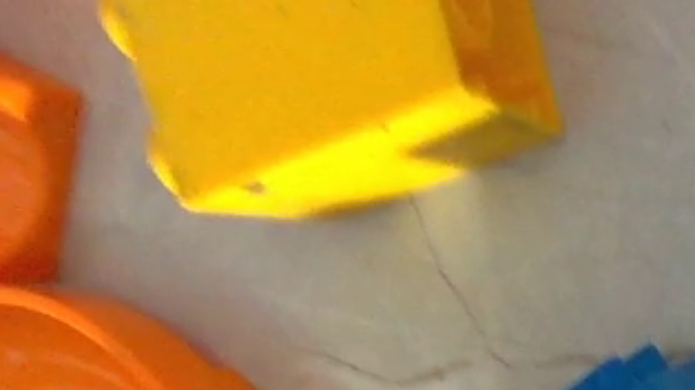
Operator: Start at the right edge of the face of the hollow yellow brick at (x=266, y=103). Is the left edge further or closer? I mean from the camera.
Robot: further
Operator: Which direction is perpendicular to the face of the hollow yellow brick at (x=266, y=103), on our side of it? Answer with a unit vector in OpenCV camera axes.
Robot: [-0.55, -0.06, -0.84]
